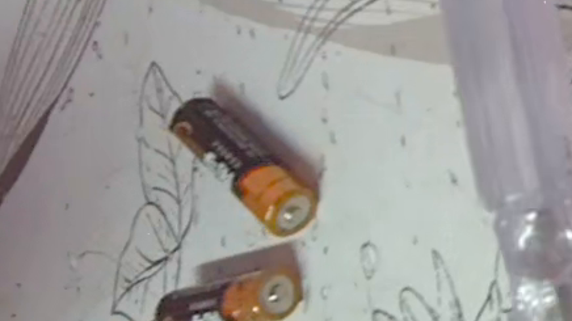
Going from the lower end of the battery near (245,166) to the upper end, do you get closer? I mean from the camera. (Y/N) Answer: N
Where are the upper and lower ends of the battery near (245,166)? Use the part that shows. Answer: (184,102) and (304,227)
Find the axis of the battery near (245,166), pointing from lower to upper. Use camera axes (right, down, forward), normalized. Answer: x=-0.48, y=-0.51, z=0.71
